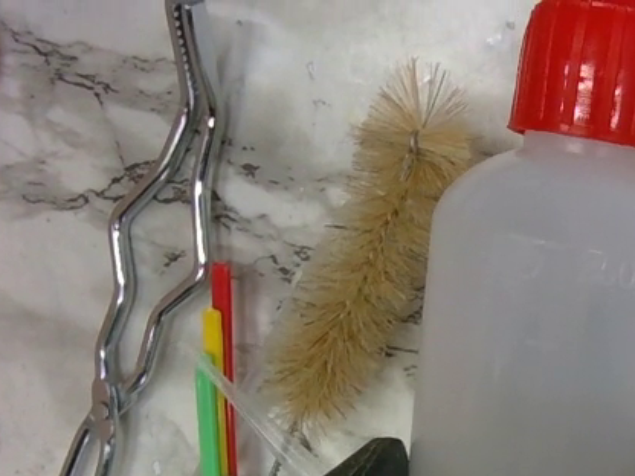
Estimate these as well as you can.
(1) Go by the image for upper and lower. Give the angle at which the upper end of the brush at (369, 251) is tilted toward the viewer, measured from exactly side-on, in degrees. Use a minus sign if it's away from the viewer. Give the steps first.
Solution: Ends: upper (445, 71); lower (296, 426)
Axis, lower to upper (right, down, forward): x=0.33, y=-0.85, z=-0.42
Result: 26
